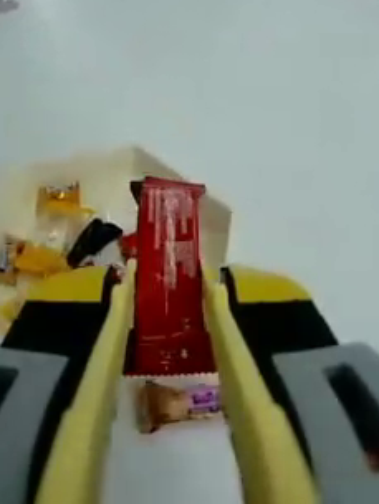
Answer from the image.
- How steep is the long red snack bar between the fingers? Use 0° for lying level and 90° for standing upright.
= 9°.
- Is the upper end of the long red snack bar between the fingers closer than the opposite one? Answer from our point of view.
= No.
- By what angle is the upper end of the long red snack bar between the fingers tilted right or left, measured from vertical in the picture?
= 0°.
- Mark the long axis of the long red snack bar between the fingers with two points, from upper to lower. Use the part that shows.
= (168, 177) and (168, 374)
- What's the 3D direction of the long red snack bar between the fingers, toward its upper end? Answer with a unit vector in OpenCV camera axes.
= x=-0.04, y=-0.77, z=0.63
